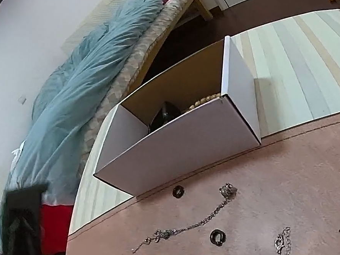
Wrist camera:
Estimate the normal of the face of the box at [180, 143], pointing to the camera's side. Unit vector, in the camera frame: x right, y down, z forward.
[-0.11, 0.71, -0.69]
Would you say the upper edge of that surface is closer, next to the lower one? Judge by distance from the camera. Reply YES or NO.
YES
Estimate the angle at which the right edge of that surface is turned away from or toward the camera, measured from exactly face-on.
6 degrees toward
